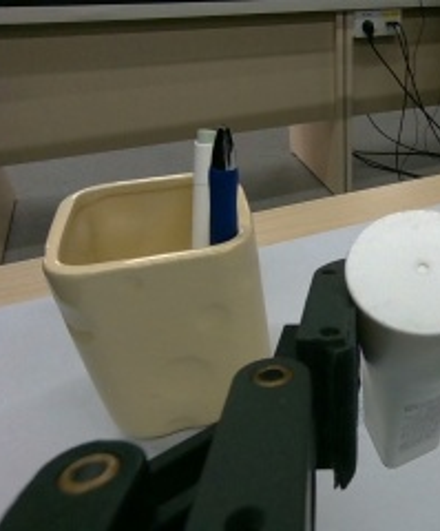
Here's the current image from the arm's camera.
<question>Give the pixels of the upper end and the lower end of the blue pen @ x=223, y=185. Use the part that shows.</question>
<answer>x=223, y=127 and x=223, y=242</answer>
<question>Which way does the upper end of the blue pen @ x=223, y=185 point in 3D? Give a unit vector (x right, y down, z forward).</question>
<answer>[0.00, -0.85, -0.52]</answer>
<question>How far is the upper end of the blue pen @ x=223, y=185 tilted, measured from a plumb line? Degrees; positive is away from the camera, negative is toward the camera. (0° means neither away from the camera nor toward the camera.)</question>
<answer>3</answer>
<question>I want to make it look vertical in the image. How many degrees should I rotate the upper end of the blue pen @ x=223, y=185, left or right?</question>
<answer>0°</answer>
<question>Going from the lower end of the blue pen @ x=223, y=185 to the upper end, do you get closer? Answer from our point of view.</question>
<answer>yes</answer>
